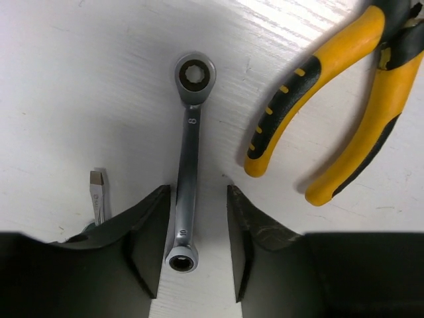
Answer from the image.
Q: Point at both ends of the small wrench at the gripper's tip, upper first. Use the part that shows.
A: (x=196, y=52) and (x=180, y=272)
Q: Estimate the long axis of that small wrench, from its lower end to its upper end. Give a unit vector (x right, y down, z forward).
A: [0.11, -0.89, -0.44]
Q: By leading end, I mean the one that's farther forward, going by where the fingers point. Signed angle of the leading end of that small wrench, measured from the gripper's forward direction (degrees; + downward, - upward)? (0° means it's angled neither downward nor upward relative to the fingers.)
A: -66
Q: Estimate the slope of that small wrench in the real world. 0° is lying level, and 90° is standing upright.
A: 2°.
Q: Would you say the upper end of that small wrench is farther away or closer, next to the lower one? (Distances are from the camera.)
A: Closer.
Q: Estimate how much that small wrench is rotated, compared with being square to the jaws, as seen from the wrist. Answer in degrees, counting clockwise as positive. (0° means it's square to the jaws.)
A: 6
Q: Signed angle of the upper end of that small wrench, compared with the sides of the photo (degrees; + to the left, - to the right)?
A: -4
